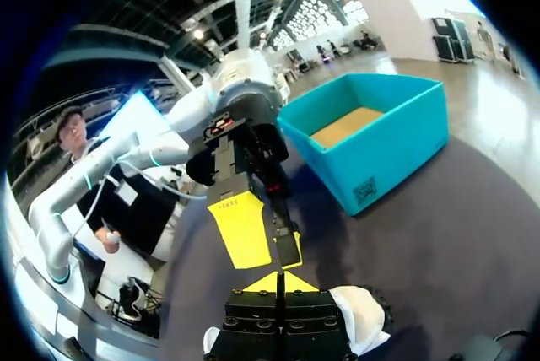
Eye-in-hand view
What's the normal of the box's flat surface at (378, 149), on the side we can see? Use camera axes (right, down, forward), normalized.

(0.18, 0.48, -0.86)

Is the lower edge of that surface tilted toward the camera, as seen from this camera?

No.

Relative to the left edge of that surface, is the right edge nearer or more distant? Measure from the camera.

More distant.

